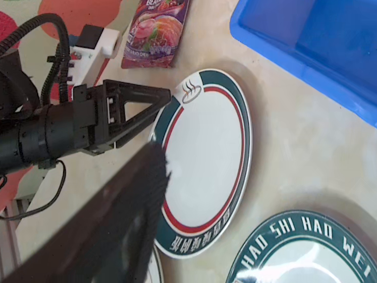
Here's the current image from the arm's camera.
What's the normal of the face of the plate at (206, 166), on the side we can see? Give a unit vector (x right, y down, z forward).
x=-0.76, y=-0.12, z=-0.64
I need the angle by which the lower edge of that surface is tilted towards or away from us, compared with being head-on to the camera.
6° towards
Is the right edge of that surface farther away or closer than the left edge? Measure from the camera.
Closer
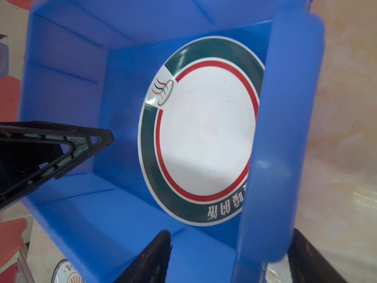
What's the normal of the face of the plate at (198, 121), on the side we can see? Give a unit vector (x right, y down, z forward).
x=-0.65, y=-0.04, z=-0.76
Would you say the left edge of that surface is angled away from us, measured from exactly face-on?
Yep
